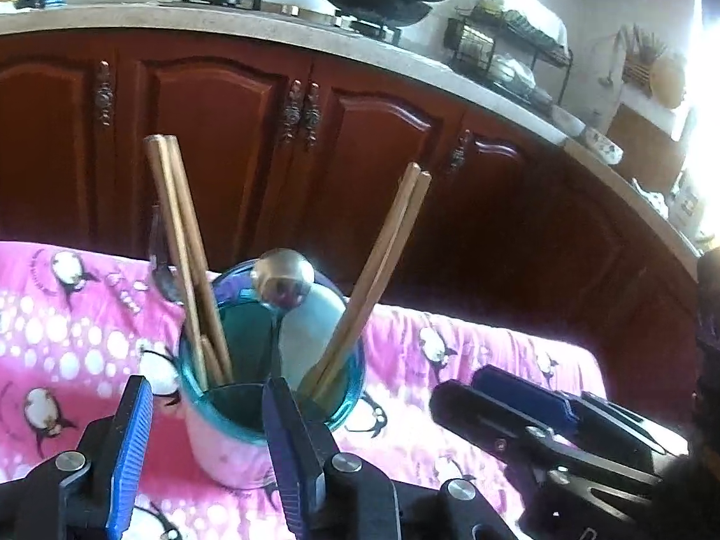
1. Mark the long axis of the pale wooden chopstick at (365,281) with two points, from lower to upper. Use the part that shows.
(305,395) and (416,163)
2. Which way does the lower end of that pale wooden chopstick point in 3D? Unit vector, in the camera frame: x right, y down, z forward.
[-0.41, 0.85, 0.32]
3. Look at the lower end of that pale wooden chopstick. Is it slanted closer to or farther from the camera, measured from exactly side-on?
farther
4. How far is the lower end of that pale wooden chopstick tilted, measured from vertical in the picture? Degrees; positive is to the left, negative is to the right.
26
